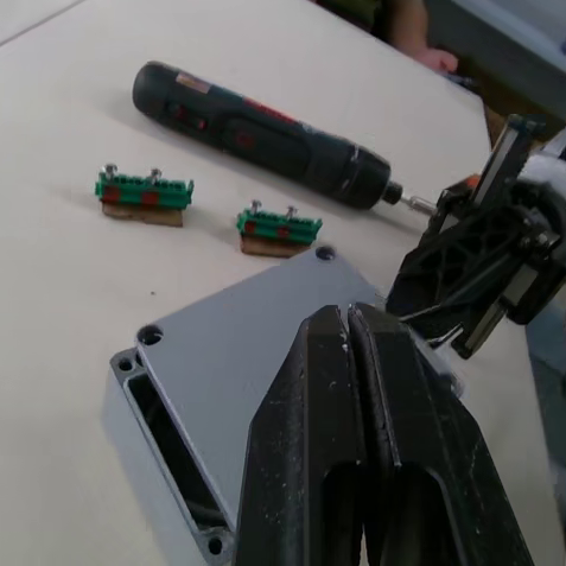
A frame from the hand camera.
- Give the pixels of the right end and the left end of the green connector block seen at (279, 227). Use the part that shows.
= (320, 233) and (237, 221)
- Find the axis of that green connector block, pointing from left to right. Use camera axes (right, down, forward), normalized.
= (0.93, 0.08, 0.37)
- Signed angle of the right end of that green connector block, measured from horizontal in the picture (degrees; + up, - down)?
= -8
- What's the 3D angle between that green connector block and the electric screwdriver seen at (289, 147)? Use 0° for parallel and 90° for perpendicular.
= 18 deg.
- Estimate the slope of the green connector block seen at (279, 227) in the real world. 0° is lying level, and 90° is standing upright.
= 2 deg.
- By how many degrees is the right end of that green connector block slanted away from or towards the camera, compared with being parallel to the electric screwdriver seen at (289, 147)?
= Away by 12 deg.
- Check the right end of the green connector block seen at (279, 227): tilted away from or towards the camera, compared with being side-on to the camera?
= Away.
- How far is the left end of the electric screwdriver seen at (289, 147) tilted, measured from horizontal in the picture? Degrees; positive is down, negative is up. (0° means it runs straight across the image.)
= -23
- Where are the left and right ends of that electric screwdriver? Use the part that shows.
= (135, 81) and (432, 210)
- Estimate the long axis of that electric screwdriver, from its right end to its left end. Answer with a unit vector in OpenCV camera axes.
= (-0.92, -0.34, -0.19)
